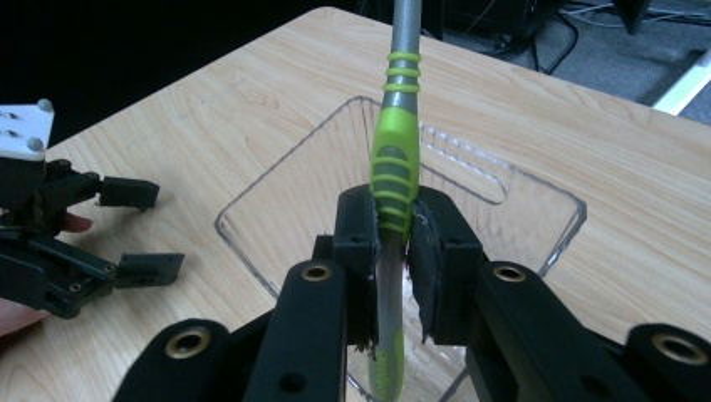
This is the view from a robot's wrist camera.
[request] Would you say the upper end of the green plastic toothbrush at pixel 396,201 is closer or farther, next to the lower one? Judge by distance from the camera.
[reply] closer
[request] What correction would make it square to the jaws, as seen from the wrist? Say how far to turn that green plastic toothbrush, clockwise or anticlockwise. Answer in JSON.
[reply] {"turn": "anticlockwise", "degrees": 2}
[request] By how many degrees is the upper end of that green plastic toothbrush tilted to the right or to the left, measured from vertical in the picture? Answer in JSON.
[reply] {"direction": "right", "degrees": 3}
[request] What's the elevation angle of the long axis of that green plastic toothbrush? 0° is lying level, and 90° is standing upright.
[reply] 47 deg
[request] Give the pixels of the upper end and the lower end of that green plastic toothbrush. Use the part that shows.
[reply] 405,0 and 386,400
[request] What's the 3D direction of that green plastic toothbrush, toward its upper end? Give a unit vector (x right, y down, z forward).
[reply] (0.03, -0.99, -0.13)
